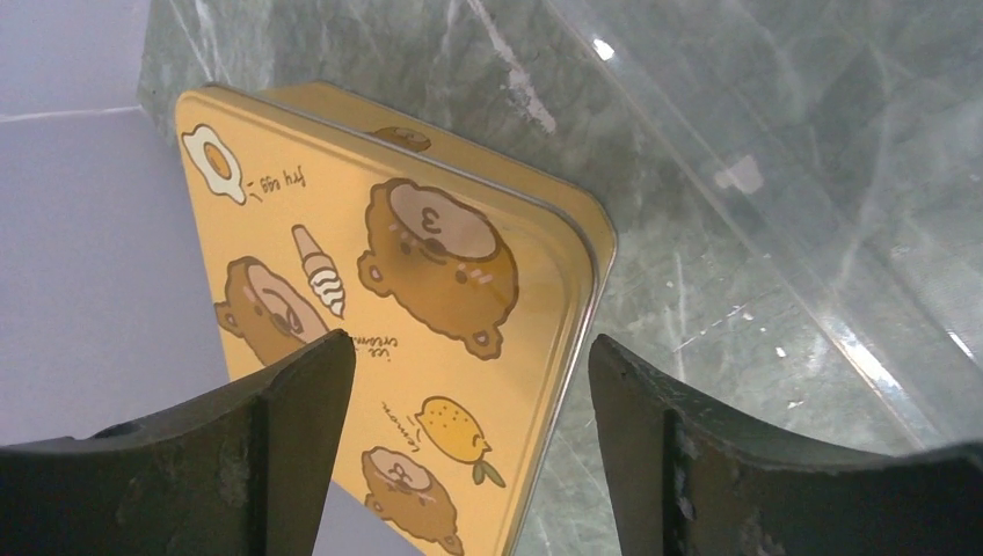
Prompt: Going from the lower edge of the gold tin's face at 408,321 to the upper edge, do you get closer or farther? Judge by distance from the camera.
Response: closer

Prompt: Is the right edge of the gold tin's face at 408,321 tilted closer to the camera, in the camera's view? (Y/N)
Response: Y

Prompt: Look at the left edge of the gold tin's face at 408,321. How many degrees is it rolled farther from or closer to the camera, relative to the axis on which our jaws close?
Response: farther from the camera by 31°

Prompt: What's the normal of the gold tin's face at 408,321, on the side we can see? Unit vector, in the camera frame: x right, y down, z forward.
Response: x=-0.52, y=0.39, z=-0.76

